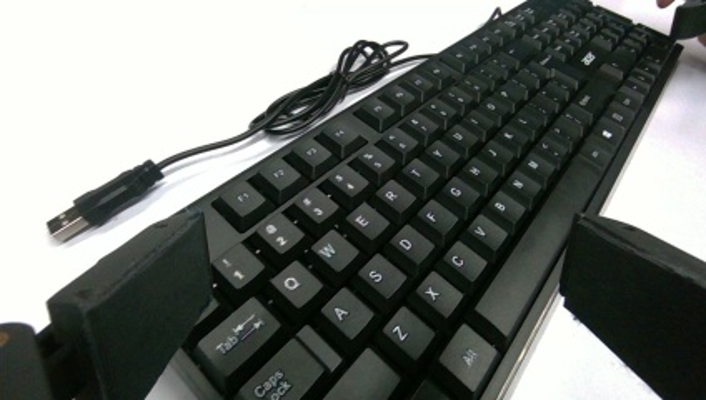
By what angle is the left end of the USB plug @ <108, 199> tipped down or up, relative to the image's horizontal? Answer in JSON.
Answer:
{"direction": "down", "degrees": 33}
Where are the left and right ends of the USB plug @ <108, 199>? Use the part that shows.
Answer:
<52, 235> and <157, 167>
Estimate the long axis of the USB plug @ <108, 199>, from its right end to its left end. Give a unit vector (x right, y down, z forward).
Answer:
[-0.65, 0.61, -0.44]
